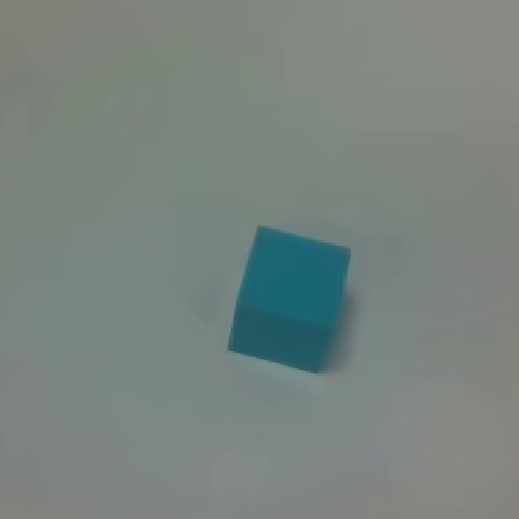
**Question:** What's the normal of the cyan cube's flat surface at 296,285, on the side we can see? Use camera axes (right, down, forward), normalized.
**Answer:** [0.13, -0.56, -0.82]

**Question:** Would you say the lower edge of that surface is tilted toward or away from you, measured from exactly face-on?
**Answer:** toward

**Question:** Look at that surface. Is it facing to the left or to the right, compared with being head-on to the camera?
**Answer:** right

